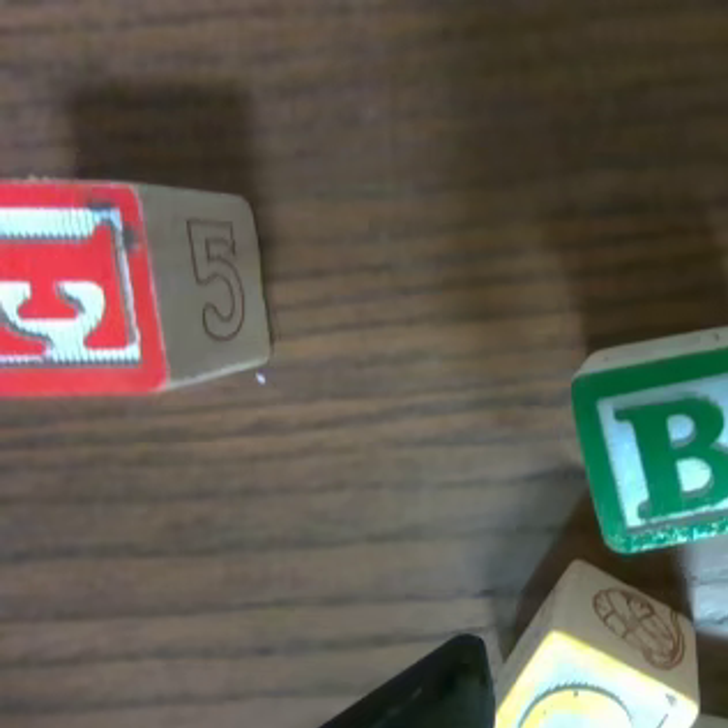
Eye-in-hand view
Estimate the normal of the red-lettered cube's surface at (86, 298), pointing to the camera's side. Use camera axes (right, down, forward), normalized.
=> [-0.33, 0.16, -0.93]
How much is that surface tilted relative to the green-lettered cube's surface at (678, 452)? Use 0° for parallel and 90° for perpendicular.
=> 3°.
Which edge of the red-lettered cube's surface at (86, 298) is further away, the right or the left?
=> Left.
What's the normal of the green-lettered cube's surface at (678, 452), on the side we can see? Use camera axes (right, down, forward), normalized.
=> [-0.38, 0.16, -0.91]
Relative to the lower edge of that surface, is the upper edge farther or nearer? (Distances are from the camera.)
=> Nearer.
